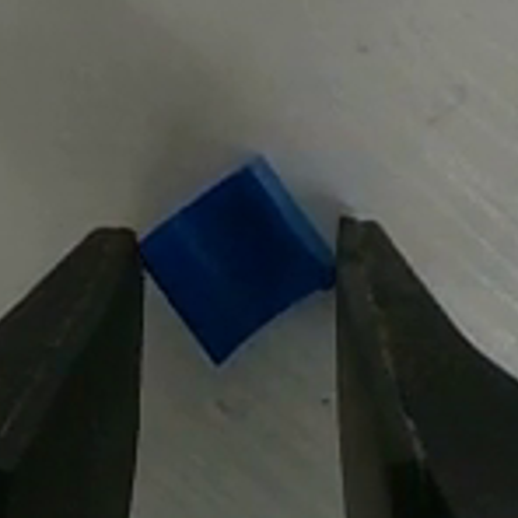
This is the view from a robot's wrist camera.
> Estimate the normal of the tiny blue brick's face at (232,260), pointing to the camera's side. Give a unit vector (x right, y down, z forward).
(-0.10, 0.23, -0.97)
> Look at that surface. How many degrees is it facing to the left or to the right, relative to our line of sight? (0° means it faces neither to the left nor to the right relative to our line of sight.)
7° to the left
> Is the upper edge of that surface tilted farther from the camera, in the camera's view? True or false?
false
